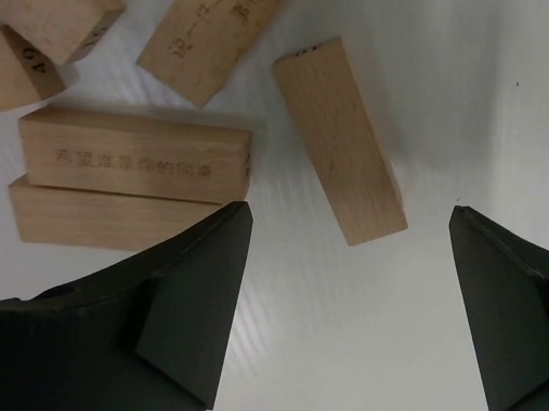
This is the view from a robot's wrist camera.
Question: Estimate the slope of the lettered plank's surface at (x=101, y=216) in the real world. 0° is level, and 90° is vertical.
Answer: 1 degree

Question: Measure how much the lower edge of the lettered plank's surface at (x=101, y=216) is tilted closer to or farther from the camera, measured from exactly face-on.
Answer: farther by 36 degrees

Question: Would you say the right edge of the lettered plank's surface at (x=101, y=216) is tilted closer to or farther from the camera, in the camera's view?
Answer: closer

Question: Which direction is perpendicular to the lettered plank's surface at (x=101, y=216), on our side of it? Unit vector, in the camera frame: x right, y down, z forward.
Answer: [-0.10, 0.53, -0.84]

